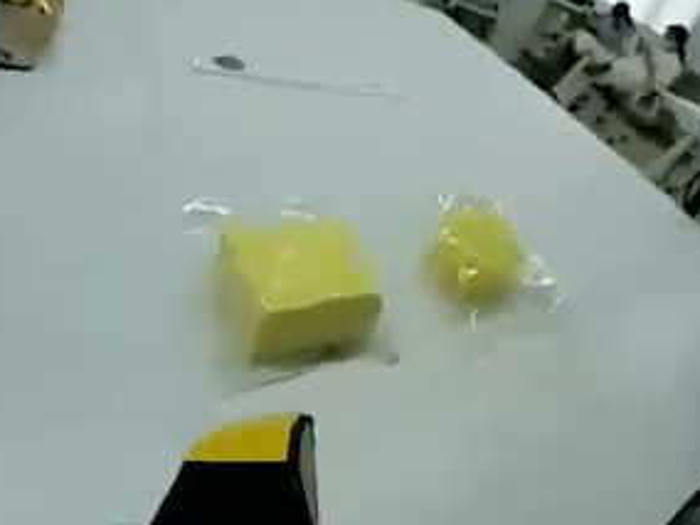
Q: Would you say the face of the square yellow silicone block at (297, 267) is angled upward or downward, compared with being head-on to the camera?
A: upward
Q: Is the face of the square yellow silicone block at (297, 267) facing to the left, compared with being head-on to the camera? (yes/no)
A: no
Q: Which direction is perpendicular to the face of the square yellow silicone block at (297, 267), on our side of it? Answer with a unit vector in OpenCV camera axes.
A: x=0.30, y=-0.72, z=-0.63
